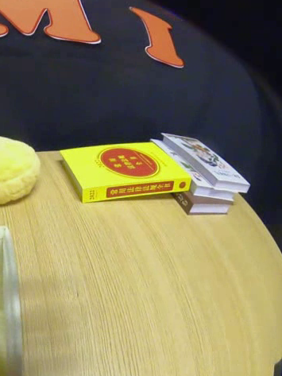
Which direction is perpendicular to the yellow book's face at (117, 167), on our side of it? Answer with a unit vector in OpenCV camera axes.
x=0.18, y=-0.78, z=-0.60

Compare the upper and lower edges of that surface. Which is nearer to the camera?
lower

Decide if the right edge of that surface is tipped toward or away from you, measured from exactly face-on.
away

